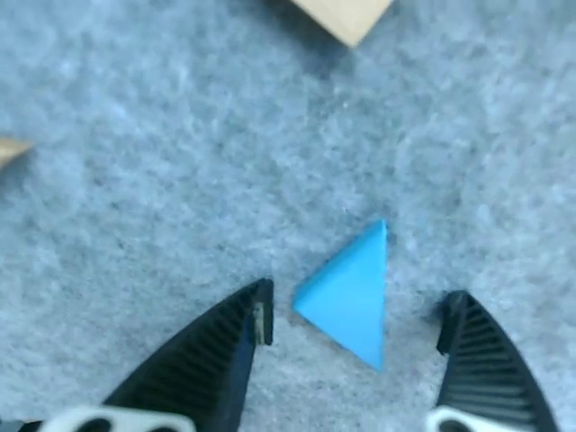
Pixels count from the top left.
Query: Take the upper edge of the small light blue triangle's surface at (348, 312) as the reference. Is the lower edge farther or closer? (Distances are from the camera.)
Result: Farther
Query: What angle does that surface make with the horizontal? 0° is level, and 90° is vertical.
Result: 4°
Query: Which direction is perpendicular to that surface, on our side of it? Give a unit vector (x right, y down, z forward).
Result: (-0.09, 0.39, -0.92)
